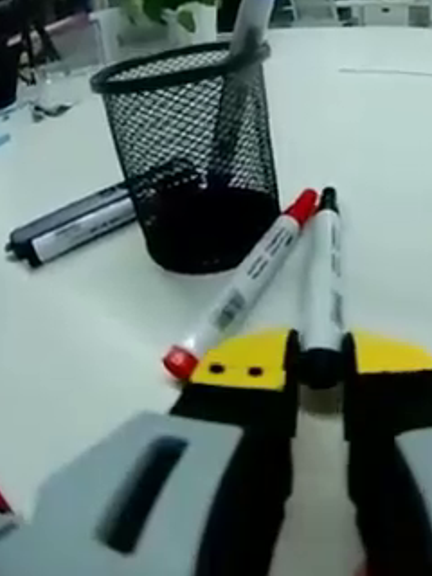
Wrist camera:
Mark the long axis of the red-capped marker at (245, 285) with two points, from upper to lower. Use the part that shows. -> (315, 191) and (175, 377)
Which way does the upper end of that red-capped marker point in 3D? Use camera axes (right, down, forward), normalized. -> [0.55, -0.67, 0.50]
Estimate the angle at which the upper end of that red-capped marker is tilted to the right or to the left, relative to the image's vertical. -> Right by 37 degrees
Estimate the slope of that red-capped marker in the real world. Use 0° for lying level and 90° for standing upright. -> 1 degree
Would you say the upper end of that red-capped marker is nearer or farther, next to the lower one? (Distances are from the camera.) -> Farther
